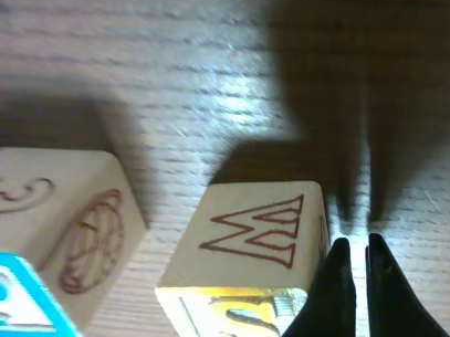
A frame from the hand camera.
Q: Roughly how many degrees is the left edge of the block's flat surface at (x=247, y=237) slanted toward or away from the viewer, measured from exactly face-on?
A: 19 deg away from the viewer.
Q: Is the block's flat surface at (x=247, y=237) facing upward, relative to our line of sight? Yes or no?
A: Yes.
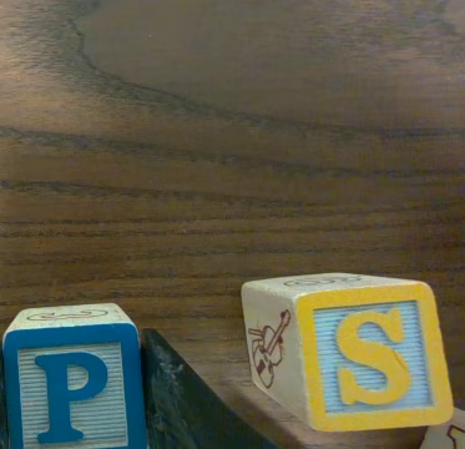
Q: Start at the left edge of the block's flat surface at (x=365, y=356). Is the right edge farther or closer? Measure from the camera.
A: Farther.
